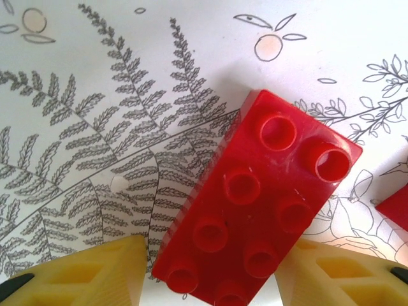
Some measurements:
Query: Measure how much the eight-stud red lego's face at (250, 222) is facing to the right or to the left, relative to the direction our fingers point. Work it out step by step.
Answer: Normal (right, down, forward): x=-0.09, y=0.25, z=-0.96
Fingers: x=0.01, y=-0.43, z=0.90
Result: To the left by 4°
